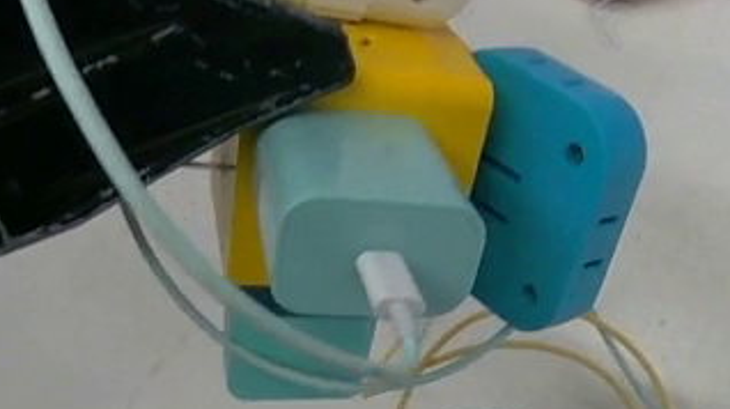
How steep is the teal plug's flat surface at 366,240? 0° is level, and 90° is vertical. 65 degrees
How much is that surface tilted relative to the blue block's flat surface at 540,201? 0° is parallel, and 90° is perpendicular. 59 degrees
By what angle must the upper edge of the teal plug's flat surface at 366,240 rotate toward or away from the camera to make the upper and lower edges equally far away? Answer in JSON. {"turn": "away", "degrees": 23}
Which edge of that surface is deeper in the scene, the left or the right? The right edge
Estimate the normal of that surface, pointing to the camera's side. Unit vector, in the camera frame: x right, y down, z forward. x=0.18, y=0.35, z=-0.92
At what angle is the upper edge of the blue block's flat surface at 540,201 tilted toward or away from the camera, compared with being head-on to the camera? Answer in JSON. {"direction": "toward", "degrees": 8}
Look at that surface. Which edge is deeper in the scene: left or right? The left edge
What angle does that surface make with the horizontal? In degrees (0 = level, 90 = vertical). 39 degrees
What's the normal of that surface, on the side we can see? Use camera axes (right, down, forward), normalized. x=-0.74, y=0.13, z=-0.66
